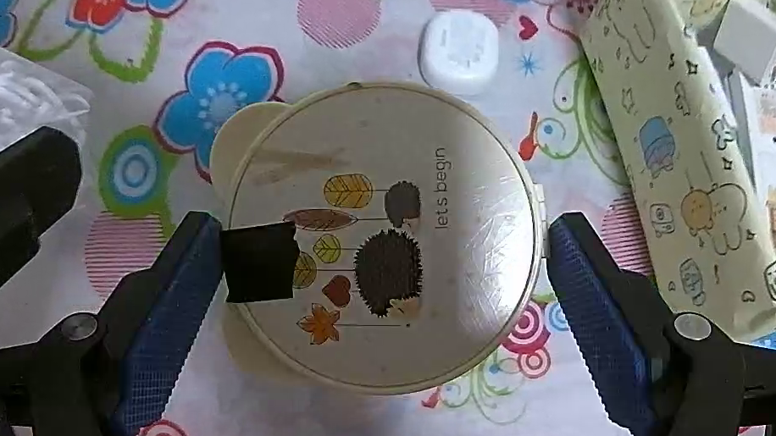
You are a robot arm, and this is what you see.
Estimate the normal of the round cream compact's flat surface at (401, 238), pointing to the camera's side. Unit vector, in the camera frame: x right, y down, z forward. x=-0.07, y=-0.01, z=-1.00
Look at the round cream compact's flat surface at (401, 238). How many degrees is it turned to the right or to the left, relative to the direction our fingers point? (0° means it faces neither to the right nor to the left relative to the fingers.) 5° to the left
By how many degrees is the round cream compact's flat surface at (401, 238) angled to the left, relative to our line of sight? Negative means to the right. 2
